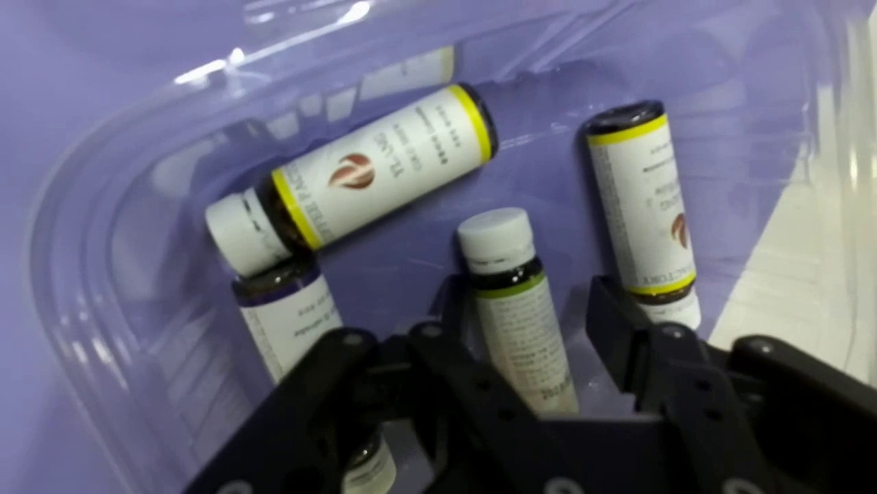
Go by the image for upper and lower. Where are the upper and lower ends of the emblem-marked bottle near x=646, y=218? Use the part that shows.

x=623, y=105 and x=670, y=332

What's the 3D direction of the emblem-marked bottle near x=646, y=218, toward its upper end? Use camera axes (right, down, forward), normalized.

[-0.30, -0.92, -0.25]

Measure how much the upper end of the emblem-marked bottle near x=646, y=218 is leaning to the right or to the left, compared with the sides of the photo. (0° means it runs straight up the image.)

12 degrees left

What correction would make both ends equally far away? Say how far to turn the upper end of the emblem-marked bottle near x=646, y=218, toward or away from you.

Turn it 18 degrees away from me

